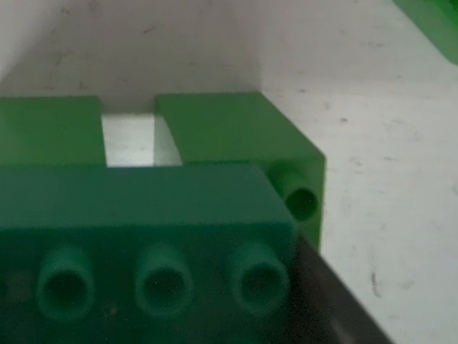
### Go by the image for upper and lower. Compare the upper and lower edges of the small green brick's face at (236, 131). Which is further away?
upper

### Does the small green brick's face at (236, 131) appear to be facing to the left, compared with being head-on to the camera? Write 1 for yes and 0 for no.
0

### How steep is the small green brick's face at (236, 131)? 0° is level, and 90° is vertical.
88°

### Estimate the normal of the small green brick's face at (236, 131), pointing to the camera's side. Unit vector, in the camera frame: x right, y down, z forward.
x=0.10, y=-0.87, z=-0.48

